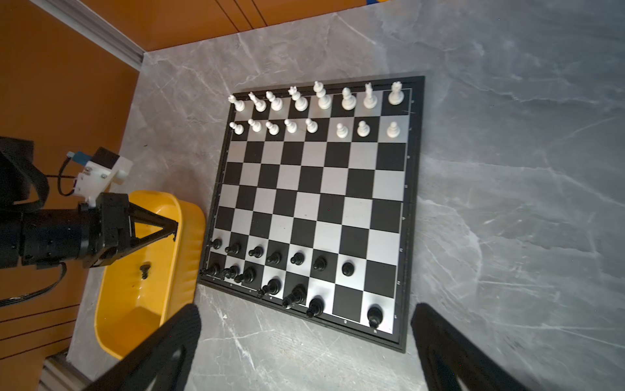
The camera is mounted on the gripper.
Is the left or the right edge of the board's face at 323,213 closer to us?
right

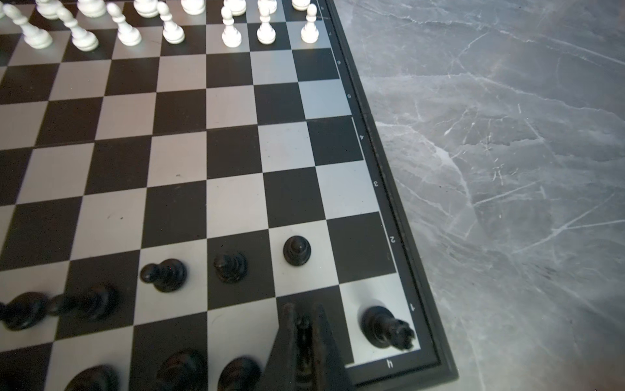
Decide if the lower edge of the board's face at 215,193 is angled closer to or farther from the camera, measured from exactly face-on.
closer

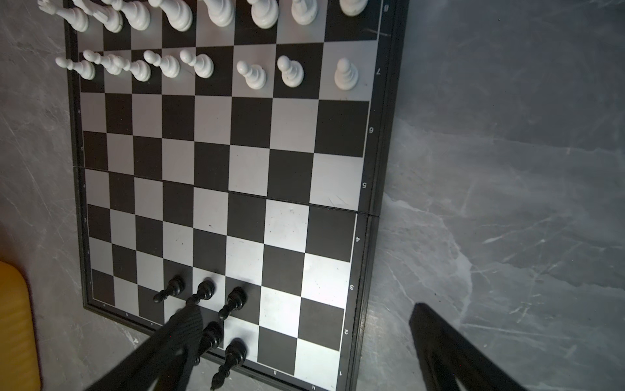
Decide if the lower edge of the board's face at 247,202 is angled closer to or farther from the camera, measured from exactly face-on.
farther

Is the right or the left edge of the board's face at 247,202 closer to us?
right

